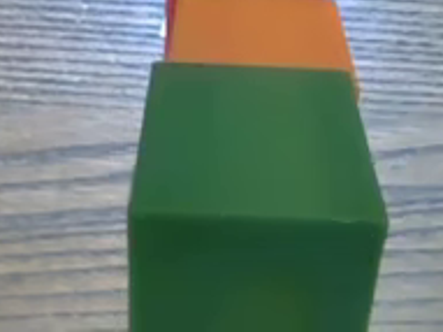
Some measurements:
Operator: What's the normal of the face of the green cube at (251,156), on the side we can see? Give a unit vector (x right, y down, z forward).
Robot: x=0.04, y=-0.72, z=-0.69
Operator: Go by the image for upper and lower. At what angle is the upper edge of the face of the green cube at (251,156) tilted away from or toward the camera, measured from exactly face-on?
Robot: 47 degrees away
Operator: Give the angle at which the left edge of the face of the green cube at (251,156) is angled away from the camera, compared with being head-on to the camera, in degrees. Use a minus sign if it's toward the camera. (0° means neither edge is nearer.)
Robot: -5
